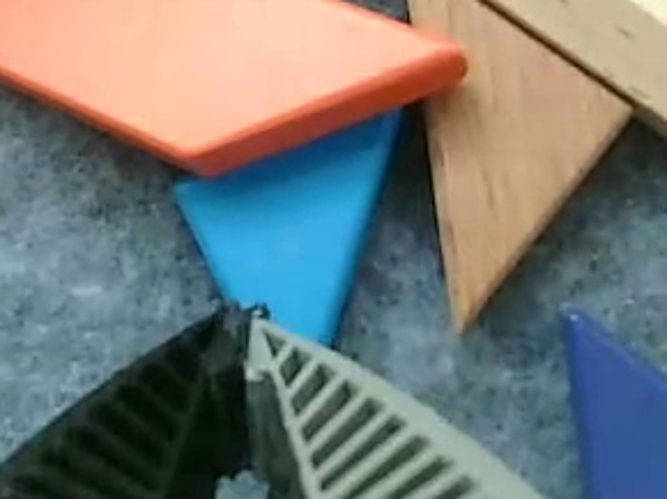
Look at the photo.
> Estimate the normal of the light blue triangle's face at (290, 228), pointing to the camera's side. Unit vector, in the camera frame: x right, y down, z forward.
[-0.14, -0.04, -0.99]
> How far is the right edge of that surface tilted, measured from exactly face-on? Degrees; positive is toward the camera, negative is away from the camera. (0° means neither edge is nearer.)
10
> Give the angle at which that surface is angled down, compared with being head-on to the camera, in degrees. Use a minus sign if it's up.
-3
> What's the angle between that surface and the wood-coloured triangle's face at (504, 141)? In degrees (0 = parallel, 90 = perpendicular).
1°
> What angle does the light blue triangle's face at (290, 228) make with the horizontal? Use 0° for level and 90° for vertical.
3°
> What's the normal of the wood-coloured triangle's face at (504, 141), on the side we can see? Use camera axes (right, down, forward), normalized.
[-0.13, -0.02, -0.99]
